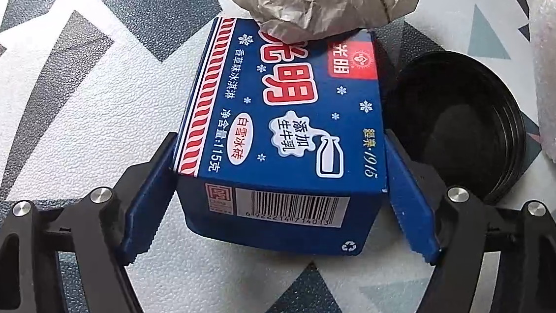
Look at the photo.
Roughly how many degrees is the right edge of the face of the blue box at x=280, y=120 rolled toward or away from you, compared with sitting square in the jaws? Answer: 0°
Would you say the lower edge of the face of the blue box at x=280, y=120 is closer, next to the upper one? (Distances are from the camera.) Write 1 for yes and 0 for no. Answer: 1
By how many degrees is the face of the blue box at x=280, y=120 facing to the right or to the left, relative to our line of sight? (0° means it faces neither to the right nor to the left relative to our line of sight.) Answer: Right by 2°
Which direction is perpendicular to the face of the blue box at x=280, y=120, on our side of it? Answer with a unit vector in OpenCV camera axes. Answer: x=0.02, y=-0.40, z=-0.92
